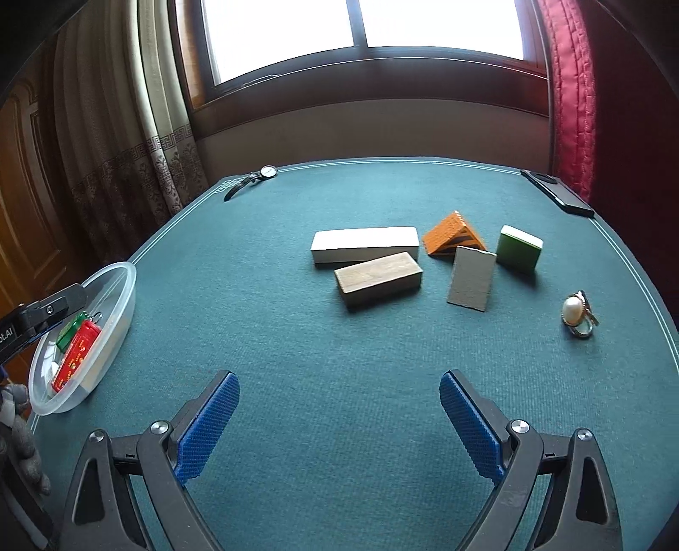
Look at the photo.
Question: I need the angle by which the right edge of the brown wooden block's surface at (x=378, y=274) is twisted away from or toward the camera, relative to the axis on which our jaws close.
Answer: Toward by 7°.

